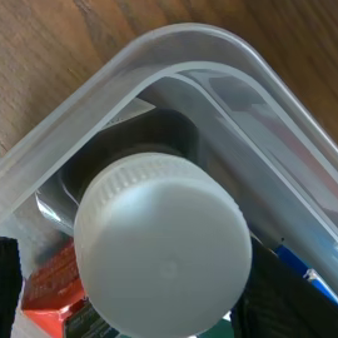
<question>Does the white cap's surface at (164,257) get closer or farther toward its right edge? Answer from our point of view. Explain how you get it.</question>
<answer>Normal (right, down, forward): [0.19, 0.20, -0.96]
Result: Farther.</answer>
